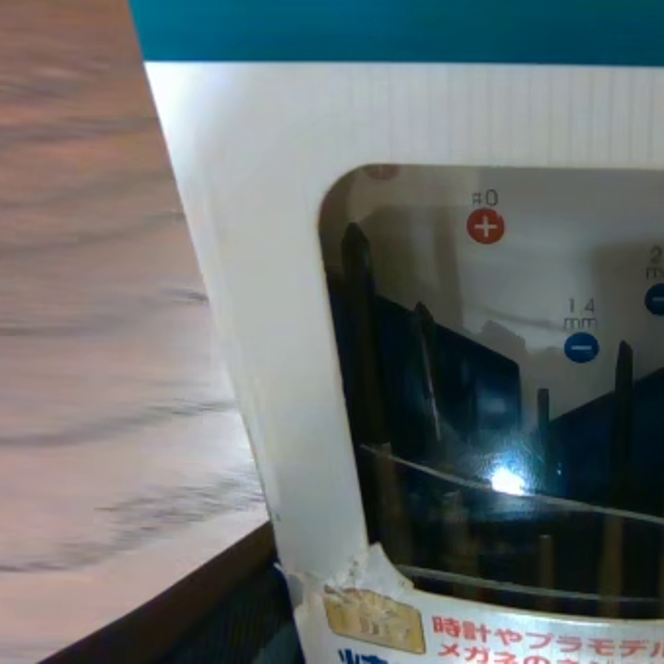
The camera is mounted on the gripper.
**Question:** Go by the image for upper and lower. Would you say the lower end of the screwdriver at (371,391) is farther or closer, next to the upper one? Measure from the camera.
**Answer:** Farther.

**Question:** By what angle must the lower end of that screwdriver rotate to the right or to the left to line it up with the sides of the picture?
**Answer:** Turn it to the left by 8°.

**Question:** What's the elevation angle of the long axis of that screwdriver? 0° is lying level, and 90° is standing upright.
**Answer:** 15°.

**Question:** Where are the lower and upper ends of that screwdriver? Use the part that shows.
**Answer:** (395,566) and (349,223)

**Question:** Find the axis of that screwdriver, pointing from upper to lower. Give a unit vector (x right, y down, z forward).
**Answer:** (0.13, 0.98, 0.16)

